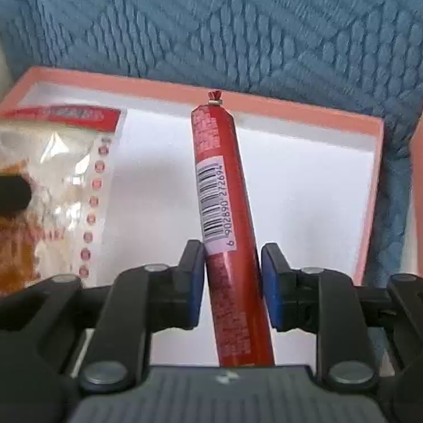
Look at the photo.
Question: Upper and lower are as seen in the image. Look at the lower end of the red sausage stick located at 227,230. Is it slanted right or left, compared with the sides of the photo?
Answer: Right

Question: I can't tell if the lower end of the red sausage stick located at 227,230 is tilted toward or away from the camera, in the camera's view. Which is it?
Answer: Toward

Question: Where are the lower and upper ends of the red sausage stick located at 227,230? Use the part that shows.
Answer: 248,369 and 207,91

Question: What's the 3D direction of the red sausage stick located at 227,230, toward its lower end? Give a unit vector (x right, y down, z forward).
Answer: x=0.11, y=0.89, z=-0.45

